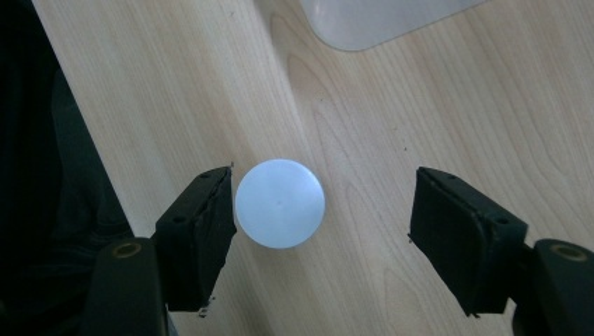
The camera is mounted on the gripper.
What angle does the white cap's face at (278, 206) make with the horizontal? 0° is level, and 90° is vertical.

3°

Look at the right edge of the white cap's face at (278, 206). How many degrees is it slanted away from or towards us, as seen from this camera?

Towards us by 4°

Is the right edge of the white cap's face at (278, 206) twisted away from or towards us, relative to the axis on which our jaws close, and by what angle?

Towards us by 1°

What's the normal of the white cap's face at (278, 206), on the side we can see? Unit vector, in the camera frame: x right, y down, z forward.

x=-0.02, y=-0.03, z=-1.00

